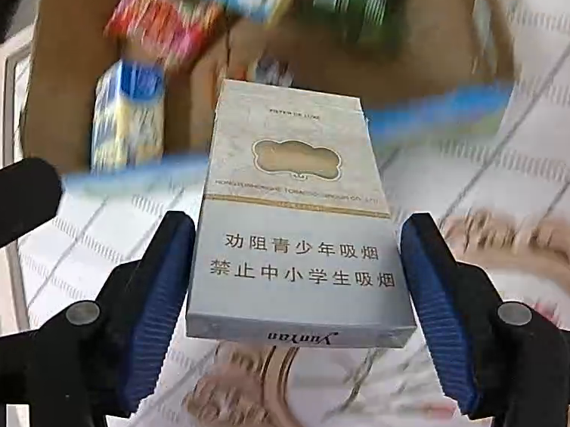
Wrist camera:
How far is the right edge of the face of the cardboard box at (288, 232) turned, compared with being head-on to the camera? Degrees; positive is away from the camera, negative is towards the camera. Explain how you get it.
Normal (right, down, forward): (0.17, -0.63, -0.76)
Result: 13
